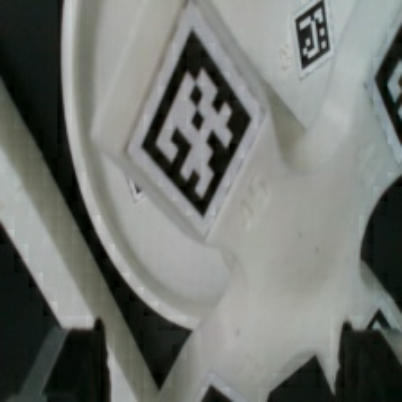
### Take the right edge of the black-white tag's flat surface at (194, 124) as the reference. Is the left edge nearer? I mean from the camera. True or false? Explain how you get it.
Normal (right, down, forward): [0.22, 0.46, -0.86]
Result: True.

